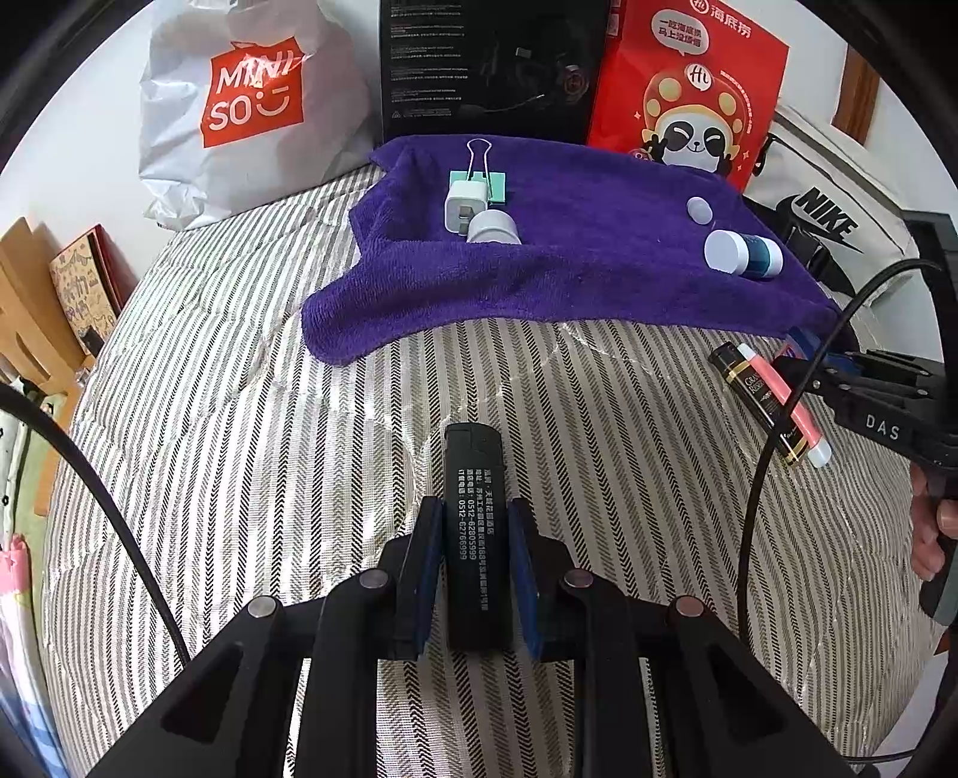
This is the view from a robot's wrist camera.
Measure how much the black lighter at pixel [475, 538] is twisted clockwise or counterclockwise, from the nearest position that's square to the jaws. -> 1° counterclockwise
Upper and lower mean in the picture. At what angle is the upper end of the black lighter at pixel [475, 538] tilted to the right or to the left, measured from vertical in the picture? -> 1° to the left
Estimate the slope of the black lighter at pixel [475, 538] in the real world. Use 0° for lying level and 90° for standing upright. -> 5°
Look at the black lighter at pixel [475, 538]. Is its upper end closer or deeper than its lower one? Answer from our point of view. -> deeper
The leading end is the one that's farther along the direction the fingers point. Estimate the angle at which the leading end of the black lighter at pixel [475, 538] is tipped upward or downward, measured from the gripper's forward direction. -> 47° upward
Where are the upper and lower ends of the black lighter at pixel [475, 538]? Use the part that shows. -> [473, 422] and [478, 653]
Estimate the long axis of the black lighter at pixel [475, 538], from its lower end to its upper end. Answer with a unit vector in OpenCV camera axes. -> [-0.02, -0.85, 0.52]
